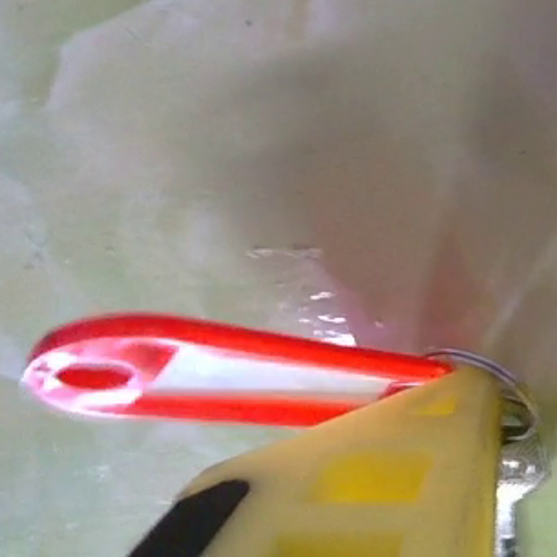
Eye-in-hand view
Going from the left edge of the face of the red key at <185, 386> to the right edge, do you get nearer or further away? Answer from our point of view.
nearer
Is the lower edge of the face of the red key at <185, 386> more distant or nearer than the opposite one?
more distant
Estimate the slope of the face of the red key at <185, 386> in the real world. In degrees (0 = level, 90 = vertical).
21°
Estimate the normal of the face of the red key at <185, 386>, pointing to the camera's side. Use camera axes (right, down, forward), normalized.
[-0.30, 0.72, -0.63]
